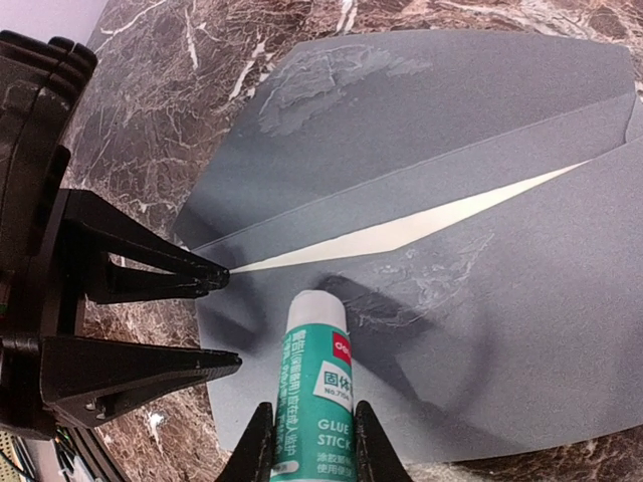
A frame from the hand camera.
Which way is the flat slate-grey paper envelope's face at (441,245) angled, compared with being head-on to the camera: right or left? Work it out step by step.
Normal (right, down, forward): (-0.49, -0.10, -0.87)
Result: Left
